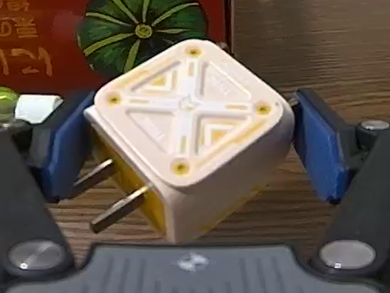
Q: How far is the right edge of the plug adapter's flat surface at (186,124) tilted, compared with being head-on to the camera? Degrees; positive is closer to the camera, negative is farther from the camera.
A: 0
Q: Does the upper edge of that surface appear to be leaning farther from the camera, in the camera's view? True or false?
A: true
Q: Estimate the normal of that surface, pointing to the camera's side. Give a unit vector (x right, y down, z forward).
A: x=0.01, y=-0.59, z=-0.81
